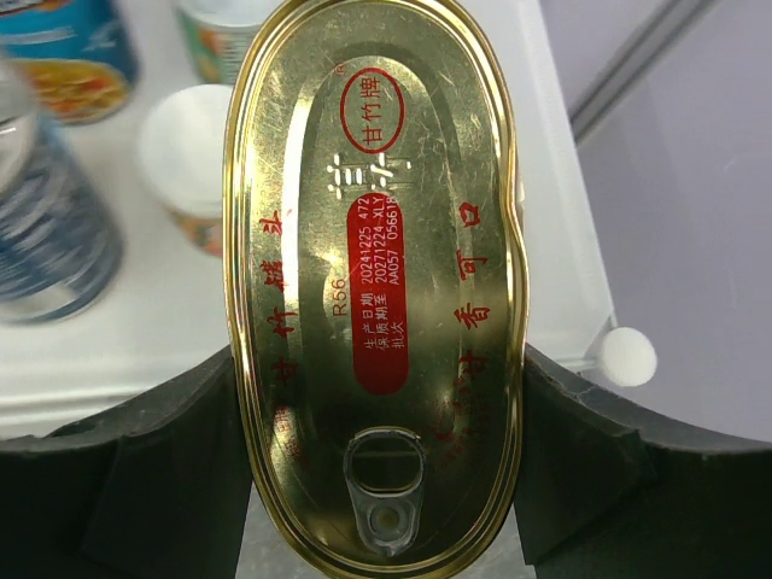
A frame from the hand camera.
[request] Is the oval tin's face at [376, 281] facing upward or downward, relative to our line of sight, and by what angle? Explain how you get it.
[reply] Normal (right, down, forward): x=-0.04, y=0.05, z=-1.00
Result: 2 degrees down
